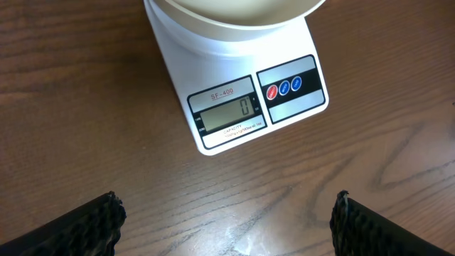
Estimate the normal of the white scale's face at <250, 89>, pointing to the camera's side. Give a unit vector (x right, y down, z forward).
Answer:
[0.22, 0.04, -0.97]
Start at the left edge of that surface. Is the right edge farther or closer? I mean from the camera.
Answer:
farther
